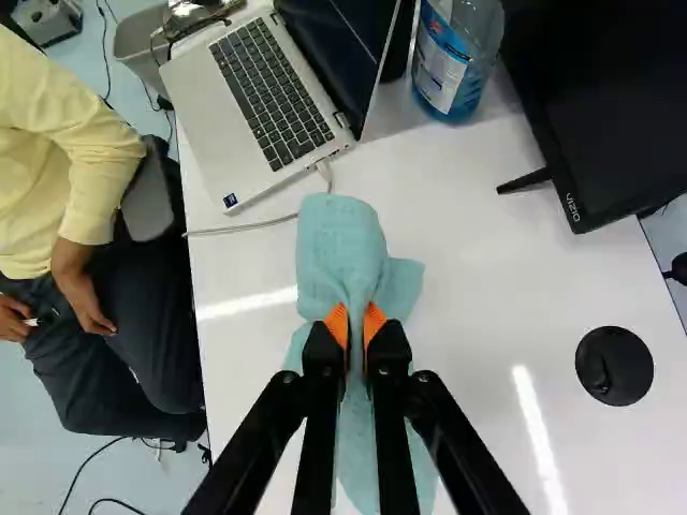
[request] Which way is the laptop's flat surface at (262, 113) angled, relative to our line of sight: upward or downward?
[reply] up
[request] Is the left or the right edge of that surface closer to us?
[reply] right
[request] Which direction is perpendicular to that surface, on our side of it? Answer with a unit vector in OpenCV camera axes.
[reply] x=-0.14, y=-0.21, z=-0.97
